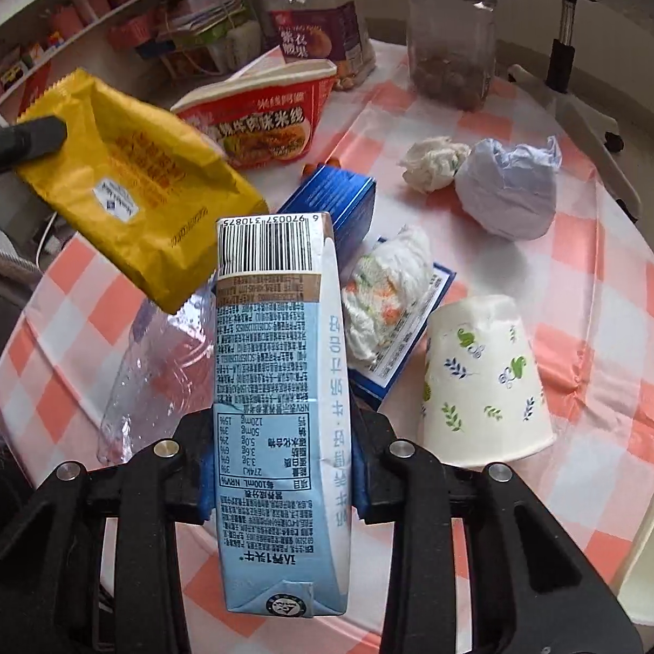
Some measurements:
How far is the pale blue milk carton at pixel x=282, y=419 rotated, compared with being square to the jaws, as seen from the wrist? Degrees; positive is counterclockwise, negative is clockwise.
2
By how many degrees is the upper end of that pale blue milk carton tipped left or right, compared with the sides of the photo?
left by 2 degrees
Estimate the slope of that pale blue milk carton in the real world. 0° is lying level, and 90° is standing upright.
10 degrees
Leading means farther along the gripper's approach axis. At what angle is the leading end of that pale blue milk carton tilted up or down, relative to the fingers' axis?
up by 59 degrees
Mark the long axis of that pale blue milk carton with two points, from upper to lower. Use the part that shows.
x=277, y=213 and x=289, y=619
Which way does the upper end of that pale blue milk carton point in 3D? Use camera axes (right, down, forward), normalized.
(-0.06, -0.98, 0.21)
